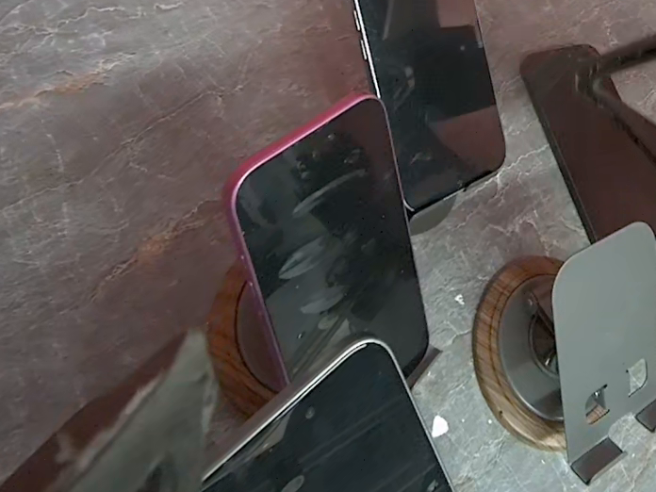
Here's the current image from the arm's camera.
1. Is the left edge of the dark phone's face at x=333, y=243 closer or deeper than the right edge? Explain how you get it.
Normal (right, down, forward): (0.62, 0.38, -0.69)
Result: Closer
